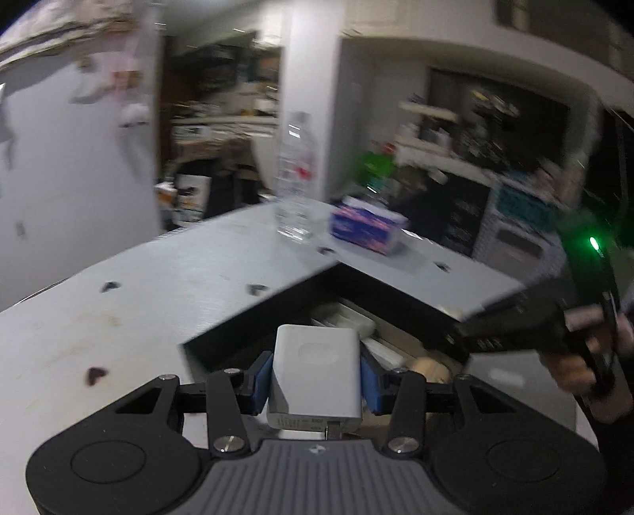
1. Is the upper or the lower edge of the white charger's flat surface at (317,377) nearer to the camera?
The lower edge
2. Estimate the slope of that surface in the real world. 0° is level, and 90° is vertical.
14°
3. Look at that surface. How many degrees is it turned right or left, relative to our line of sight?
Right by 2°
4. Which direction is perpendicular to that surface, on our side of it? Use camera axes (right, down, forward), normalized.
[0.04, -0.75, -0.66]
